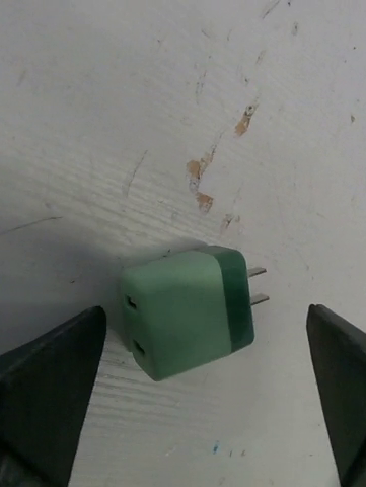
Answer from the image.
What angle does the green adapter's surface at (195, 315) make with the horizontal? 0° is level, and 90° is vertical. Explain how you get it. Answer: Normal (right, down, forward): (0.40, 0.10, -0.91)
Up: (0.42, 0.11, -0.90)
Result: 2°
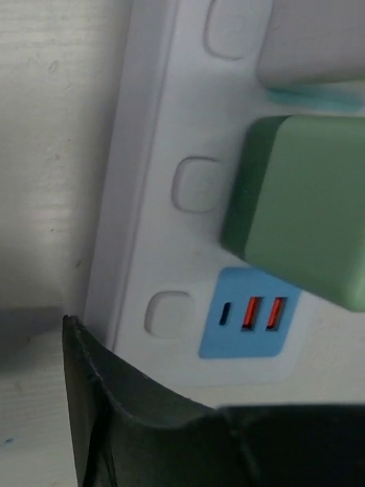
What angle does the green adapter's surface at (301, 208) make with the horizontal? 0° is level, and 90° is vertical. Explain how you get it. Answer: Normal (right, down, forward): (-0.82, -0.04, -0.57)
Up: (0.49, 0.31, -0.81)
Result: 87°
